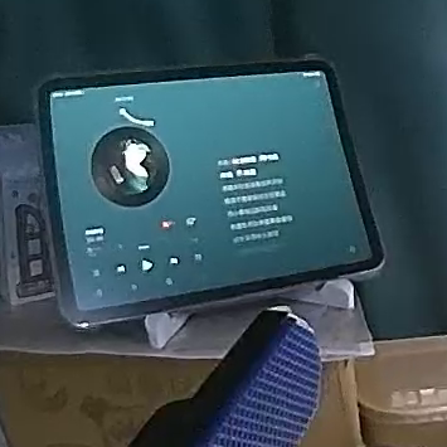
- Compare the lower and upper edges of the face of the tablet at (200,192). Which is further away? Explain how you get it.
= Normal (right, down, forward): (0.16, -0.29, -0.94)
Result: upper
